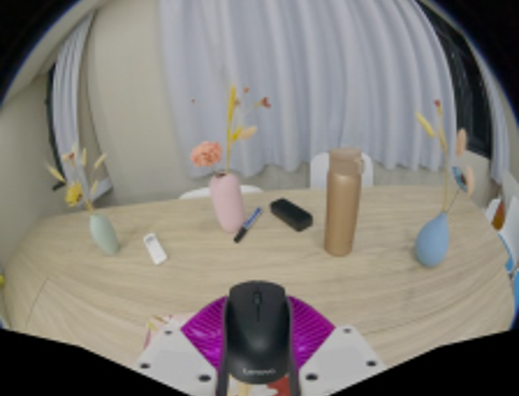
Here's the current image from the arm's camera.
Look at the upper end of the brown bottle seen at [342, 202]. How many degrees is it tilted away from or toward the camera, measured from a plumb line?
0°
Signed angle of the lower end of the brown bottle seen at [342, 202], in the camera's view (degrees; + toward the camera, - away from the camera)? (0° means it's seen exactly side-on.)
-31
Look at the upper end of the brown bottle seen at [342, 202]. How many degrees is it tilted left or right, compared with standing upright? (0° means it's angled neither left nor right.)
Left by 1°
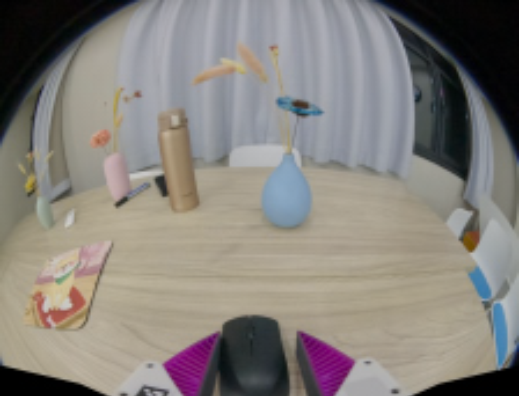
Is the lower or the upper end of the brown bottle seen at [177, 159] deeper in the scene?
Lower
